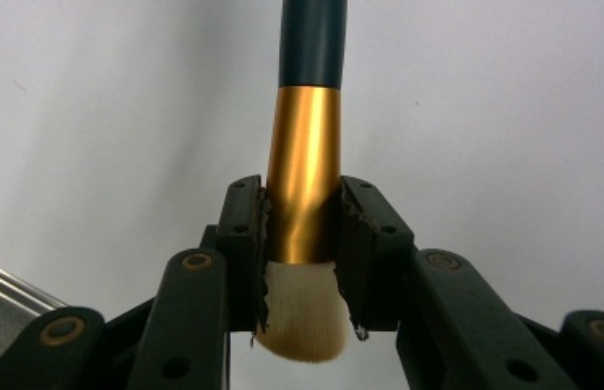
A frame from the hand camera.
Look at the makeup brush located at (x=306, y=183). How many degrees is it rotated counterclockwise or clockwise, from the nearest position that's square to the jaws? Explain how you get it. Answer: Ends: upper (x=314, y=0); lower (x=297, y=360)
Axis, lower to upper (right, down, forward): x=0.05, y=-1.00, z=0.00
Fingers: x=-0.10, y=-0.30, z=0.95
Result: 3 degrees clockwise
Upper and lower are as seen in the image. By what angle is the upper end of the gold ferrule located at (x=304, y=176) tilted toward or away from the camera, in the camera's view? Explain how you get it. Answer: Ends: upper (x=309, y=87); lower (x=298, y=263)
Axis, lower to upper (right, down, forward): x=0.06, y=-1.00, z=0.01
Result: 4 degrees away
